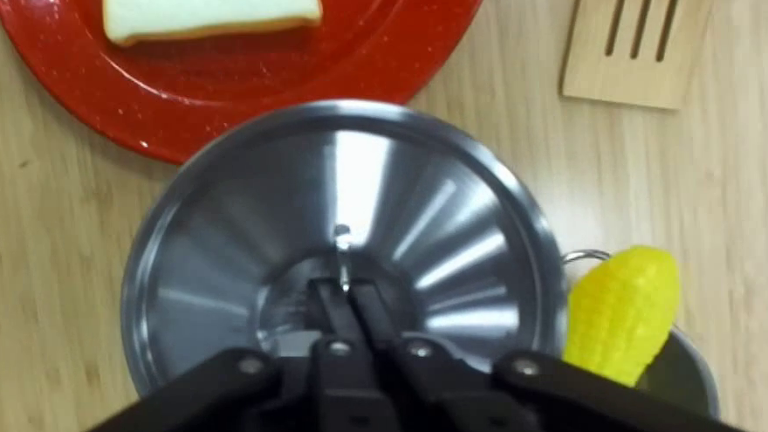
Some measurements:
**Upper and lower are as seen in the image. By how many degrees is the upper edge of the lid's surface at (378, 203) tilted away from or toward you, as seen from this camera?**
0 degrees.

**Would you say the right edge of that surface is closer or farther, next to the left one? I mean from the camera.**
Farther.

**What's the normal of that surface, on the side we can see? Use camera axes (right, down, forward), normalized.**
[0.19, 0.01, -0.98]

